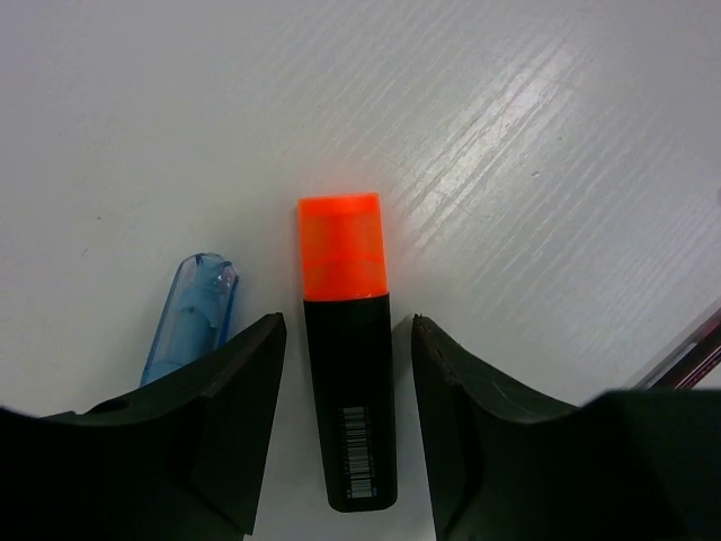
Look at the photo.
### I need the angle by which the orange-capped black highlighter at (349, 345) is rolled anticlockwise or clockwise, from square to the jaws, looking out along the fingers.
anticlockwise by 7 deg

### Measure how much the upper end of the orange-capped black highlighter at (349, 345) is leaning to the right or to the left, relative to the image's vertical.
left by 6 deg

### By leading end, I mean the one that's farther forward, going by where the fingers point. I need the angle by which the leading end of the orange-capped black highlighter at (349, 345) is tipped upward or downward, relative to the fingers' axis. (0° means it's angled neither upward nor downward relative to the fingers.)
up by 50 deg

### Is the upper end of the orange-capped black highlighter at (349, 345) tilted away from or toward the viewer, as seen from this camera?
toward

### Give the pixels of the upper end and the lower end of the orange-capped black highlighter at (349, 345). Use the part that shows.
(333, 196) and (368, 510)

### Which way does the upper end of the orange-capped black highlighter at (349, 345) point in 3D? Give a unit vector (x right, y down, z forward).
(-0.10, -0.98, -0.16)

